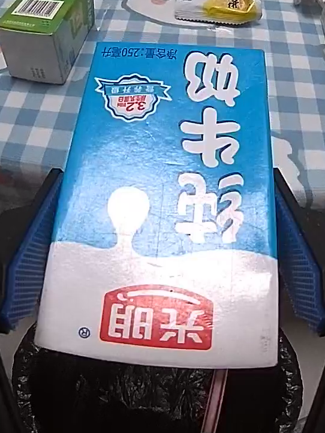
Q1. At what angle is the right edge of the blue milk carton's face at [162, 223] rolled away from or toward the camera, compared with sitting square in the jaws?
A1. toward by 1 deg

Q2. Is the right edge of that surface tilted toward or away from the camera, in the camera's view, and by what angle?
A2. toward by 2 deg

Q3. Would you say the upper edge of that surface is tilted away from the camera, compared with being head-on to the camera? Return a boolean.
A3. true

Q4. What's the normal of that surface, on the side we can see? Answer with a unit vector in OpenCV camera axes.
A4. x=-0.03, y=-0.30, z=-0.95

